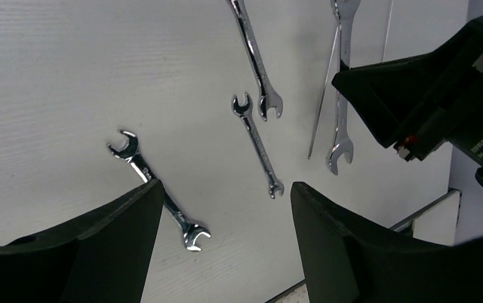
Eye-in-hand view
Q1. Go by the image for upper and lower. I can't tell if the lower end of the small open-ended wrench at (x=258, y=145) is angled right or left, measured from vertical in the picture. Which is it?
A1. Right.

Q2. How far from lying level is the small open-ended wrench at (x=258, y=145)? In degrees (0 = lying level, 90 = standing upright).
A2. 0°.

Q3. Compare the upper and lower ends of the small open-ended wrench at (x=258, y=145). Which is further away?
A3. Lower.

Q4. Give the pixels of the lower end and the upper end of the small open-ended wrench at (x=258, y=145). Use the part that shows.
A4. (x=279, y=196) and (x=237, y=94)

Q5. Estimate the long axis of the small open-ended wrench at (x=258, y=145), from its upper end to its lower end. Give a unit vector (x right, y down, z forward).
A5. x=0.37, y=0.82, z=0.43

